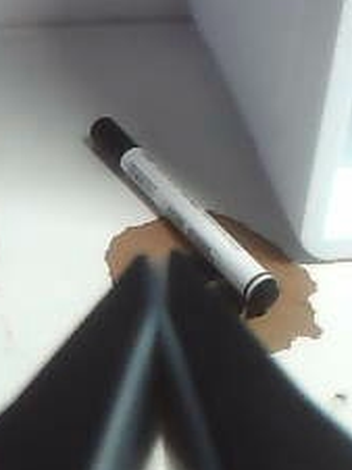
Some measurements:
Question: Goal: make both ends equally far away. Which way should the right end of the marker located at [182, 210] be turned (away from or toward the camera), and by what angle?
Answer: Turn it away from the camera by 37°.

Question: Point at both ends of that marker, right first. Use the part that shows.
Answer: [274, 301] and [94, 123]

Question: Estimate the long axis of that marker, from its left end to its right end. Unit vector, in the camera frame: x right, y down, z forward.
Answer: x=0.57, y=0.58, z=-0.58

